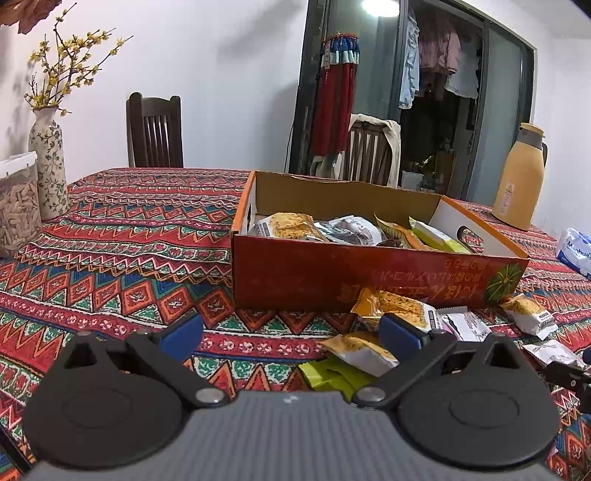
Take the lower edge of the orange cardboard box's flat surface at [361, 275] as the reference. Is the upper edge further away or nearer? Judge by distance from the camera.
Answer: Nearer
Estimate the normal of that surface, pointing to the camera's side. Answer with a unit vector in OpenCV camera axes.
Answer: (0.06, 0.50, -0.86)
